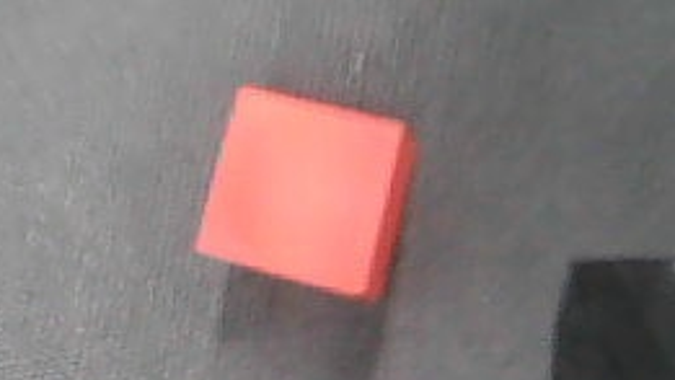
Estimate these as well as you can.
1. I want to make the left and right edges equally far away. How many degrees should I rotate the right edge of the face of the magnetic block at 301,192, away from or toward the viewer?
Turn it 12 degrees away from the viewer.
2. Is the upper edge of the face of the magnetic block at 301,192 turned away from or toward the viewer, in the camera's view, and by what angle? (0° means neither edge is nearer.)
7 degrees away from the viewer.
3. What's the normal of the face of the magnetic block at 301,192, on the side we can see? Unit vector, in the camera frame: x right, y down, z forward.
(-0.18, -0.12, -0.98)
